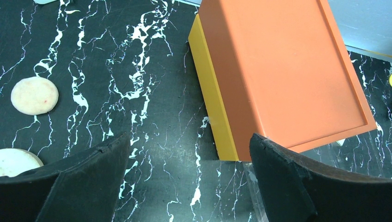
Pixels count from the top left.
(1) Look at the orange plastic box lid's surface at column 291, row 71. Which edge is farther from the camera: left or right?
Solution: the right edge
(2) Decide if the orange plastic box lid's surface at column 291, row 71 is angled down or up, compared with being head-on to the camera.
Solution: up
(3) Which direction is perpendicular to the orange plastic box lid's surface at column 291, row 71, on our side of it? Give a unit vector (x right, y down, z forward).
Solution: [0.25, -0.21, -0.94]
